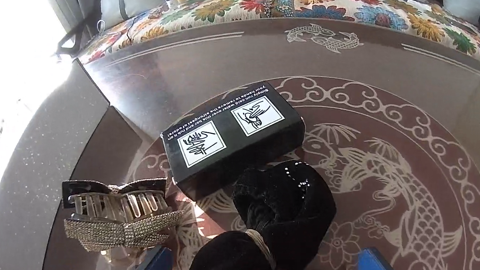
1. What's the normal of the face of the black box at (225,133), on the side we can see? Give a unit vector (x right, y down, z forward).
x=-0.20, y=-0.60, z=-0.77
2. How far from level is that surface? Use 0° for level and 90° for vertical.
2°.
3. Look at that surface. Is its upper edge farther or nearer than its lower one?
Farther.
